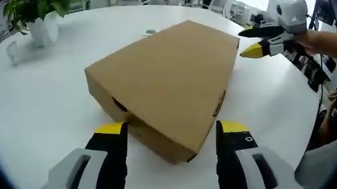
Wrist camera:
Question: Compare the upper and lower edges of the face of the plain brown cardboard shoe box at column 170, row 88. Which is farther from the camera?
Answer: the upper edge

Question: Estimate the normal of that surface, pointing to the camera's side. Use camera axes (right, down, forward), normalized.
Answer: [0.13, -0.63, -0.76]

